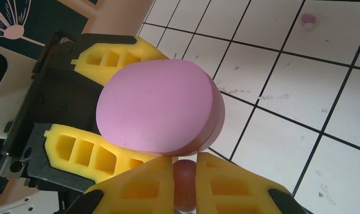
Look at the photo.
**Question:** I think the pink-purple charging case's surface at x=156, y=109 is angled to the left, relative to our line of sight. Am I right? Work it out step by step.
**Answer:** Normal (right, down, forward): x=-0.41, y=-0.22, z=-0.89
Result: Yep

